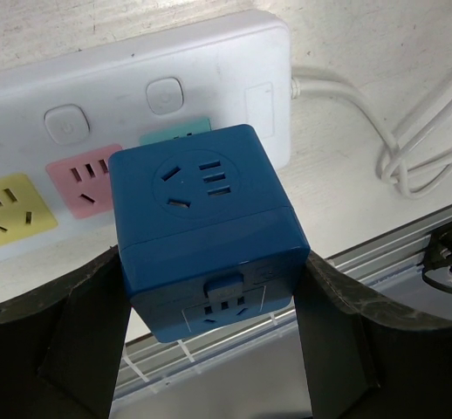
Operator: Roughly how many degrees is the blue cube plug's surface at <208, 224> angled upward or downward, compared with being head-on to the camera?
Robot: upward by 29°
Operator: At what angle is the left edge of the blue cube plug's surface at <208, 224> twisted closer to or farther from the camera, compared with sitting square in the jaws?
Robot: farther from the camera by 1°
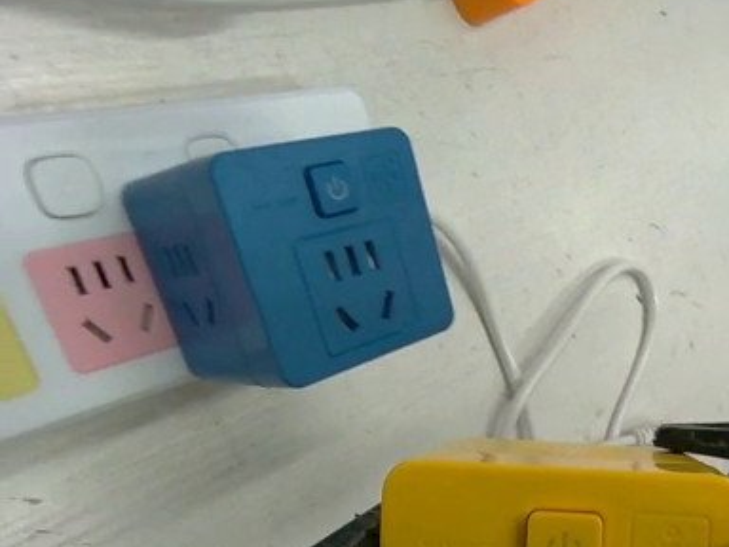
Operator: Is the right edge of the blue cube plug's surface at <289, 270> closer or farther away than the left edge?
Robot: farther away
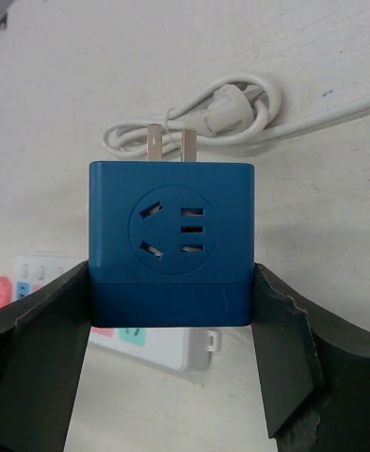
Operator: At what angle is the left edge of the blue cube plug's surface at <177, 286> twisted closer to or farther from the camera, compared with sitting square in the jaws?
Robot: closer to the camera by 6°
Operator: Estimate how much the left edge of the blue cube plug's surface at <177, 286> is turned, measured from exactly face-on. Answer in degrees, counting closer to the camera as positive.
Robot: 4
